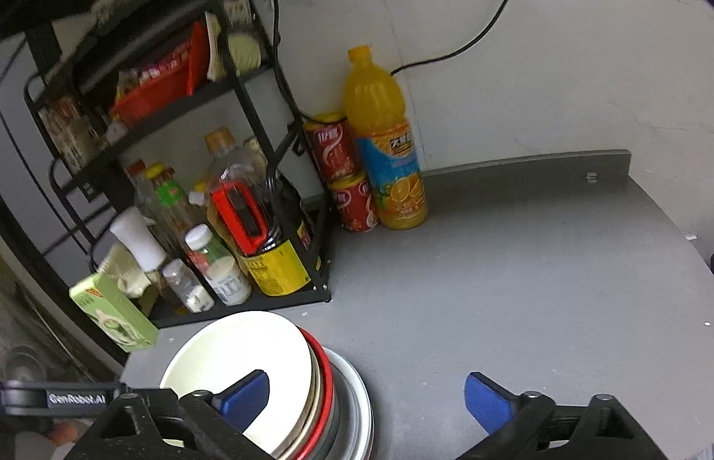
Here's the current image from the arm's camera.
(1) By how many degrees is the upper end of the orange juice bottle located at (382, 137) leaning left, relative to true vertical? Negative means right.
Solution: -1
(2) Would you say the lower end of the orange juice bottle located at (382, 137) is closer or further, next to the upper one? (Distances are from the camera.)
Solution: further
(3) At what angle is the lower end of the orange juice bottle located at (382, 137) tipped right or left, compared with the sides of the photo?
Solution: 15 degrees right
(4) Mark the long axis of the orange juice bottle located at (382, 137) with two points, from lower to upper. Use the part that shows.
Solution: (405, 229) and (357, 46)
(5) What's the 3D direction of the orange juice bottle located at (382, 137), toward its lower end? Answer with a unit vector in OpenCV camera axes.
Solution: (0.27, 0.84, 0.48)
